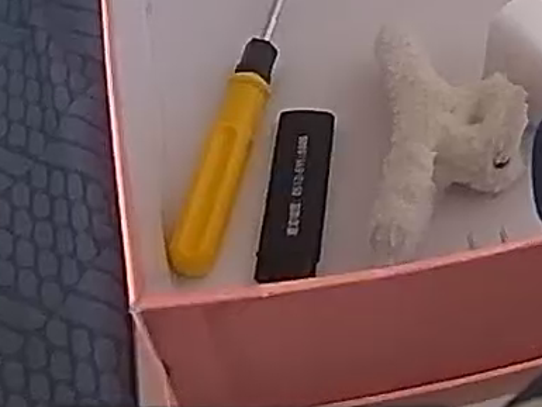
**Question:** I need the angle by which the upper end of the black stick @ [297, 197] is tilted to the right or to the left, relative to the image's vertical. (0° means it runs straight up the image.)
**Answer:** 7° right.

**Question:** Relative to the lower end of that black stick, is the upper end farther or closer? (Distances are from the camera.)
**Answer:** Farther.

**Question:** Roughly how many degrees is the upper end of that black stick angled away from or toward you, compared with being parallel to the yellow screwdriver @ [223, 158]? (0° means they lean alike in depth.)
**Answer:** 4° away.

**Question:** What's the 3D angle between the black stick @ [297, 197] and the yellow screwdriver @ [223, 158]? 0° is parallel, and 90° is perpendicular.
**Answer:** 9°.

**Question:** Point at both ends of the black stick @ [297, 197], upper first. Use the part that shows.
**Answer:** [307, 108] and [285, 286]

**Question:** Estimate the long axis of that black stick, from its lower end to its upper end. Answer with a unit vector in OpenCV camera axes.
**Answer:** x=0.12, y=-0.84, z=0.53

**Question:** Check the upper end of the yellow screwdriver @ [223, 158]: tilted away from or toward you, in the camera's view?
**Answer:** Away.

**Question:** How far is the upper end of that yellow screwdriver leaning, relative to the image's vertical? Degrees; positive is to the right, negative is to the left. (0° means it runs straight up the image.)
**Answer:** 19

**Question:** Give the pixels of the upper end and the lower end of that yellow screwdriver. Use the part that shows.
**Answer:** [266, 38] and [180, 278]

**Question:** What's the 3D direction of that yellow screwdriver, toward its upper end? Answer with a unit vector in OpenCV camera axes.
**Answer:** x=0.26, y=-0.85, z=0.46

